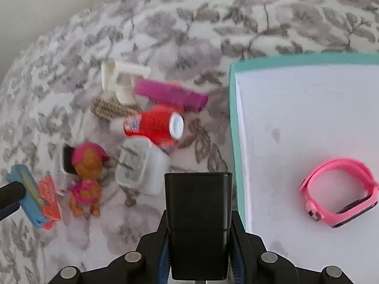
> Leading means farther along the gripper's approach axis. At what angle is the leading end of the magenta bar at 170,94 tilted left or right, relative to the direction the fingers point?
59° left
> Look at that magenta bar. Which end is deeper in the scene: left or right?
left
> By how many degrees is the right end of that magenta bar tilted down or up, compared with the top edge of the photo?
16° down
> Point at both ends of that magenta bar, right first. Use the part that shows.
206,106 and 134,84
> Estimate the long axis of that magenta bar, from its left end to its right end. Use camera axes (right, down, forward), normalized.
x=0.81, y=0.35, z=-0.47
